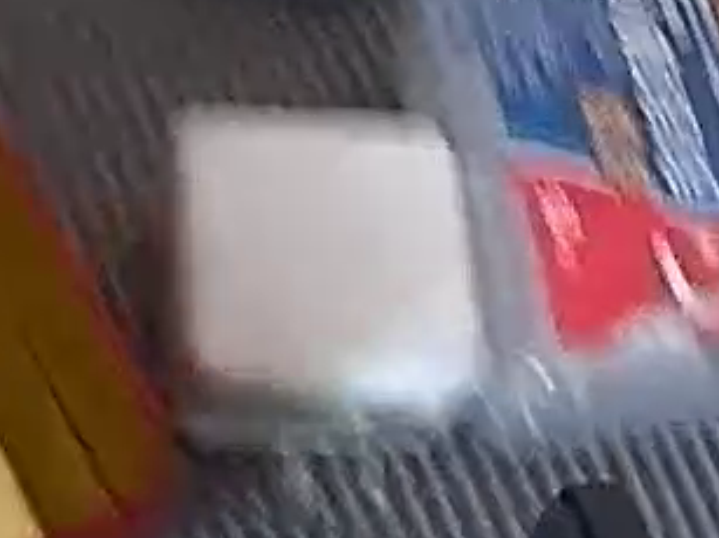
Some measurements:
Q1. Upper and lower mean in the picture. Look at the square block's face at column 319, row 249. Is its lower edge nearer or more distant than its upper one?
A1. nearer

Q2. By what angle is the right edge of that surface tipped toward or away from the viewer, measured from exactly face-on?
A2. away by 12 degrees

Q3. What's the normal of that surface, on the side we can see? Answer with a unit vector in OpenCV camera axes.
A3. [0.22, -0.40, -0.89]

